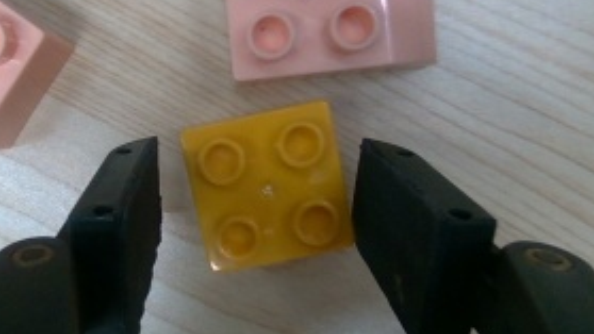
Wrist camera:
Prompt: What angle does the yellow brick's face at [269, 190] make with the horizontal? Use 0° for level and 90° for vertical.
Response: 1 degree

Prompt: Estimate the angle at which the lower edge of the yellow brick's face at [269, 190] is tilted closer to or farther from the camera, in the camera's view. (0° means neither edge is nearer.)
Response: Farther by 9 degrees

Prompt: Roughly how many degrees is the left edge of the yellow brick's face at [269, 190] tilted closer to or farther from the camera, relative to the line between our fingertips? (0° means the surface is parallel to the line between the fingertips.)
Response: Farther by 1 degree

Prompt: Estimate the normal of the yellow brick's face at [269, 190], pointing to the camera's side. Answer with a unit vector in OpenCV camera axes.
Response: [0.16, 0.11, -0.98]

